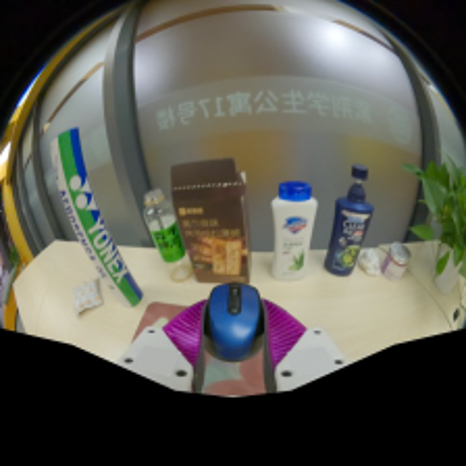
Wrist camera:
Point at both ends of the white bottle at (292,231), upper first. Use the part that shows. (296,181) and (286,280)
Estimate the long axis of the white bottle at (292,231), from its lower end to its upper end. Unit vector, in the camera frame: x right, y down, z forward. [-0.08, -0.86, -0.51]
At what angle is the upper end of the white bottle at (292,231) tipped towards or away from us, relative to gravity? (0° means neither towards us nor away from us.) Away by 3 degrees.
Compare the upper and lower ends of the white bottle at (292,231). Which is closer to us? Upper.
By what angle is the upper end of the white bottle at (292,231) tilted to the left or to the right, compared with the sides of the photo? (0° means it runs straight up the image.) Right by 6 degrees.
